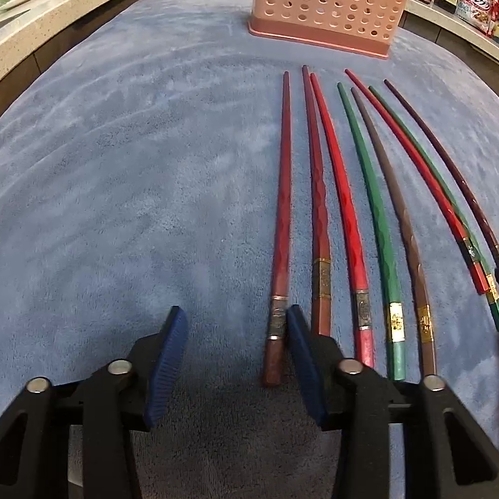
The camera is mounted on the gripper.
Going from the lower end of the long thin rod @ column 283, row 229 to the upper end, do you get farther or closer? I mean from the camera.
farther
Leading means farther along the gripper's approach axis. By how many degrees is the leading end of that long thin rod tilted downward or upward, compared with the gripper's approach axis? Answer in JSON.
{"direction": "up", "degrees": 46}
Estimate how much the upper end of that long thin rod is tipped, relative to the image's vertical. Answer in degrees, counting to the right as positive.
3
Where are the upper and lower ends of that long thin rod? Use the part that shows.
column 285, row 71 and column 269, row 386
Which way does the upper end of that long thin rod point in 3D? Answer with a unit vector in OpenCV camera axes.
x=0.10, y=-0.89, z=0.45
